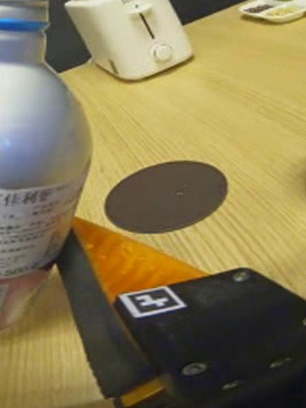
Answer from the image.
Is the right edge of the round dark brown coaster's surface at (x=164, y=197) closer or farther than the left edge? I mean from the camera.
Closer
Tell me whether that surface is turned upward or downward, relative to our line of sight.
Up
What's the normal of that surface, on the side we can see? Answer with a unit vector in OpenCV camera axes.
x=-0.23, y=-0.71, z=-0.66
